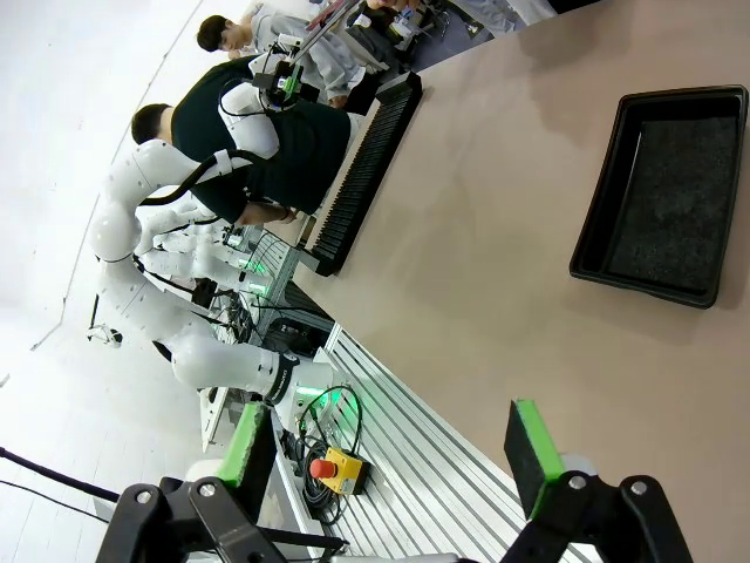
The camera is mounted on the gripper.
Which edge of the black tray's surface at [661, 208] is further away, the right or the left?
left

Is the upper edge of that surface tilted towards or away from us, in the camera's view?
away

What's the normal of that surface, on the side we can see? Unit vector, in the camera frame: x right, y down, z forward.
x=-0.84, y=-0.36, z=-0.41

